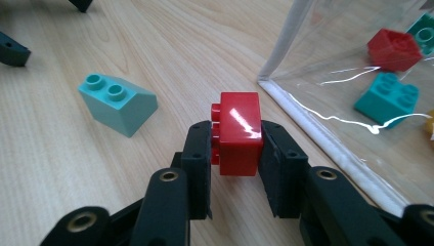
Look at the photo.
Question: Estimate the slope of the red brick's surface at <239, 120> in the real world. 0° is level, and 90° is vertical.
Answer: 8 degrees.

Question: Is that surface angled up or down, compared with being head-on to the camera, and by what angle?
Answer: Up by 31 degrees.

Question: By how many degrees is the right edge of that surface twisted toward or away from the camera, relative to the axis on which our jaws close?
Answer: Away by 1 degree.

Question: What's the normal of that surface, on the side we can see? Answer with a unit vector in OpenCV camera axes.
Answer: x=0.03, y=-0.50, z=-0.87

